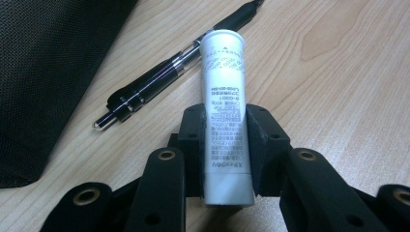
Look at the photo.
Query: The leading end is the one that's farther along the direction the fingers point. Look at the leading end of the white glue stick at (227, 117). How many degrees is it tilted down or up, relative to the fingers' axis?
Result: 53 degrees up.
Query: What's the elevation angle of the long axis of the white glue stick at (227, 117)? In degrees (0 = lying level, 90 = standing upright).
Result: 9 degrees.
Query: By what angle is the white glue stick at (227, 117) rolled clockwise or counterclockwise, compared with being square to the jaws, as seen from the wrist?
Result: 1 degree counterclockwise.
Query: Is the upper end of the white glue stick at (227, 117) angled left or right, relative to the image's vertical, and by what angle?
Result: 3 degrees left.
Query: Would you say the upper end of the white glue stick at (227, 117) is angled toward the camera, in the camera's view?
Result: No.
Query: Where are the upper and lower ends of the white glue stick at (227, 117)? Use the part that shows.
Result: (222, 30) and (231, 205)
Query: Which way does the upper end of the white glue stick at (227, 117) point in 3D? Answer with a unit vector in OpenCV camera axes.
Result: x=-0.01, y=-0.94, z=0.33
